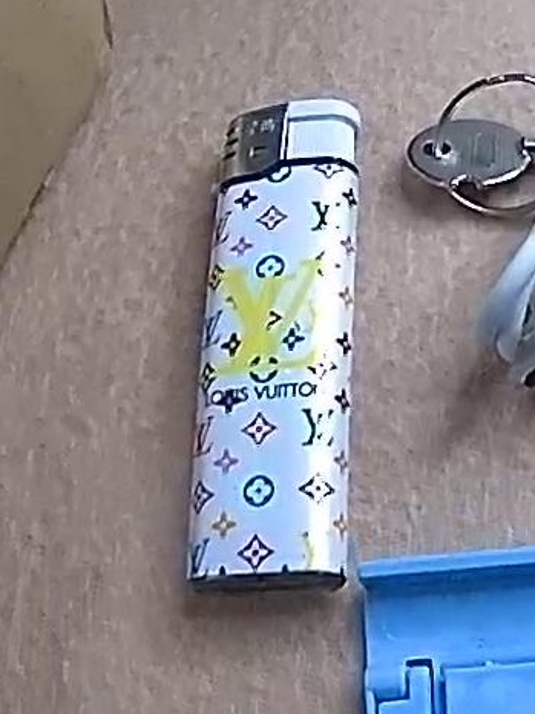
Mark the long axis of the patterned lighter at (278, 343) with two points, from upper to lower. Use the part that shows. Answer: (298, 96) and (268, 592)
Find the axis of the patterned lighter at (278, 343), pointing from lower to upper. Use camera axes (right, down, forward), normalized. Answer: [0.05, -0.91, 0.42]
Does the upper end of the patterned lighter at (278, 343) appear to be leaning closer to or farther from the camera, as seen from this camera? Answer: Farther from the camera.
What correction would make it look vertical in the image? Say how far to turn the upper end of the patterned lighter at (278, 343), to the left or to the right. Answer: Turn it to the left by 3°.
